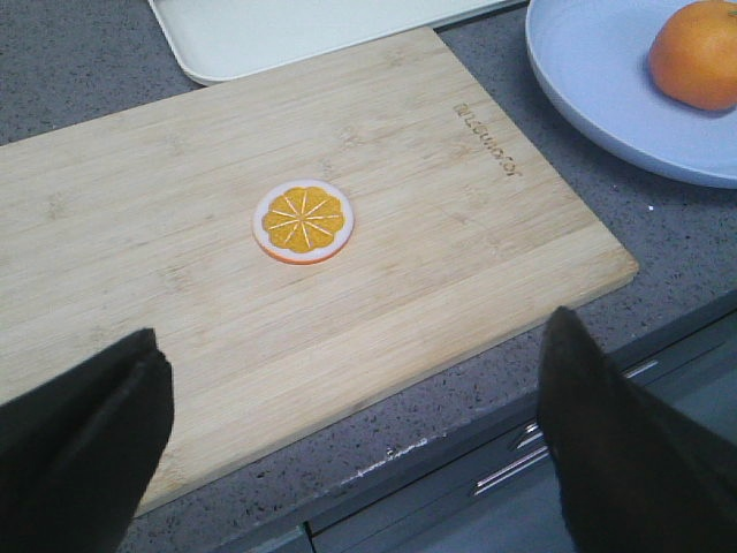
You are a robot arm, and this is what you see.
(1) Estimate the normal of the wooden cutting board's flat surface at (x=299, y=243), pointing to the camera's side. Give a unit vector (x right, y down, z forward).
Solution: (0.03, -0.51, -0.86)
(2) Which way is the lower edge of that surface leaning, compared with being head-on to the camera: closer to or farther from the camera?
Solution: closer
